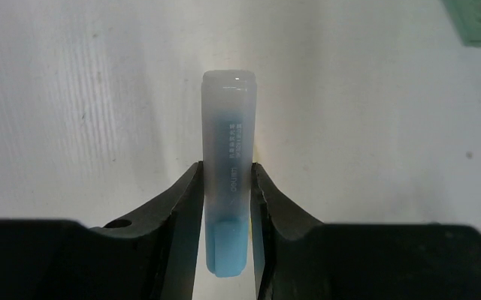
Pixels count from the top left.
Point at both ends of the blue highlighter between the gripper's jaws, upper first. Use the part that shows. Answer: column 228, row 70 and column 226, row 277
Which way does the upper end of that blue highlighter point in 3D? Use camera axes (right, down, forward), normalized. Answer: [0.02, -0.95, -0.31]
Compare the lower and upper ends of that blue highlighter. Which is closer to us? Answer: The upper end.
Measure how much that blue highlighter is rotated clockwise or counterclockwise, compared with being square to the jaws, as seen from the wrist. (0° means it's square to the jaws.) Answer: Clockwise by 1°.
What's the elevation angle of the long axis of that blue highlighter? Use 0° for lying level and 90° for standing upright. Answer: 1°.
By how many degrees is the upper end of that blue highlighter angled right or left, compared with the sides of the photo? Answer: 0°.
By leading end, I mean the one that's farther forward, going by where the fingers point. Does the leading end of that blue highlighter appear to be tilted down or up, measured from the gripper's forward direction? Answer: Up.
